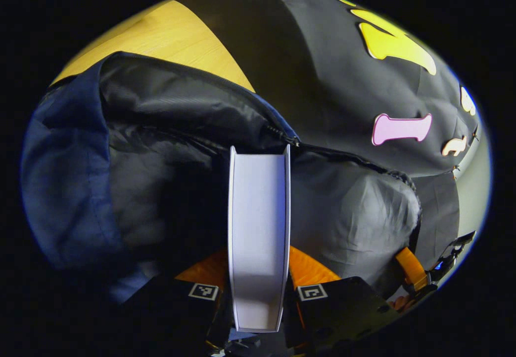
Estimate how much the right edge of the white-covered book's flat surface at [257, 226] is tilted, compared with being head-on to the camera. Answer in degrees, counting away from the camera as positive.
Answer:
0
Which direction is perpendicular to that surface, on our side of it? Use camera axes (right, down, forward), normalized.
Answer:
[0.00, -0.18, -0.98]
